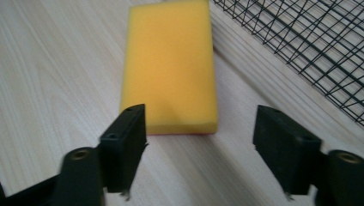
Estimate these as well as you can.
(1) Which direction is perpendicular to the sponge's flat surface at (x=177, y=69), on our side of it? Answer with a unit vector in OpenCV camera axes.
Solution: x=-0.10, y=-0.29, z=-0.95
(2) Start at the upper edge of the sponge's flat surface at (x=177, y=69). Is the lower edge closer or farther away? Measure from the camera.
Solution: closer
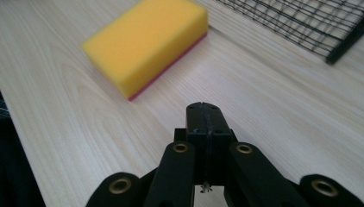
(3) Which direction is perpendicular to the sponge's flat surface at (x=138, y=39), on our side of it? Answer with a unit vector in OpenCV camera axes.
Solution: x=-0.12, y=-0.43, z=-0.90
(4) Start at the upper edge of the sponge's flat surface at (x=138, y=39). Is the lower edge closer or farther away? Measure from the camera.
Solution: closer
